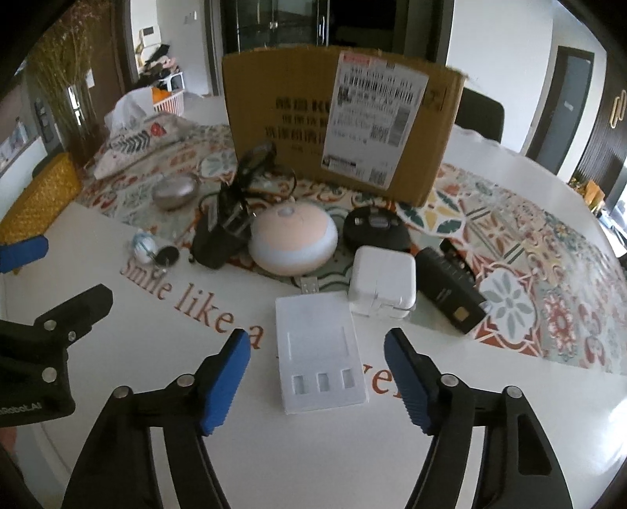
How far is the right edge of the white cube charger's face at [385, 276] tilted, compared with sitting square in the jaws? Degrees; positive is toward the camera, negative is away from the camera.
1
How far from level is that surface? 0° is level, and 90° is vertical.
1°
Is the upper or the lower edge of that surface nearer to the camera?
lower
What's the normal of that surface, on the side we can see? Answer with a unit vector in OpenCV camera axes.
[-0.02, -0.63, -0.78]
